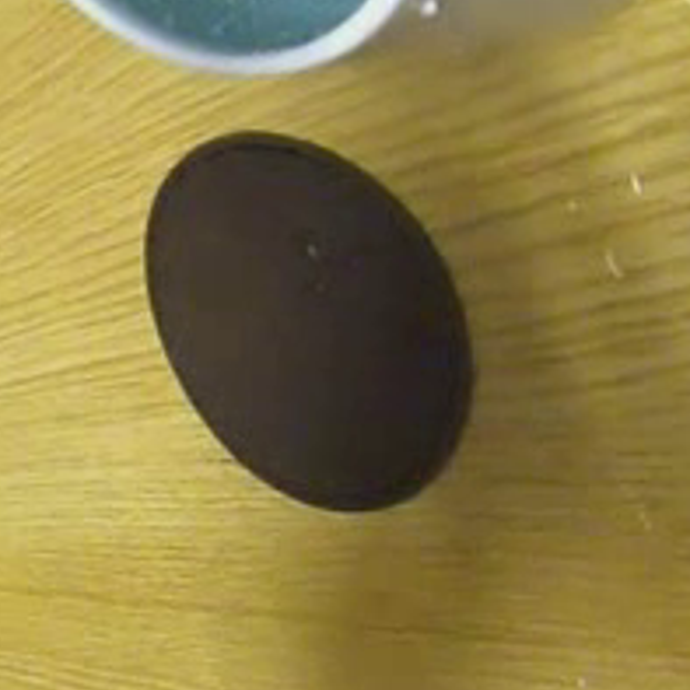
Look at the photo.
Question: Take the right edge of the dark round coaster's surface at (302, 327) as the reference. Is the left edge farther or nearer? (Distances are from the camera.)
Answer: Farther

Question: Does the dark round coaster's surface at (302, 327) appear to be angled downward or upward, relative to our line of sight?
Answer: Down

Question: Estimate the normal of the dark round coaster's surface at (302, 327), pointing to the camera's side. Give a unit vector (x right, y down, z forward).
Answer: x=-0.54, y=0.26, z=-0.80

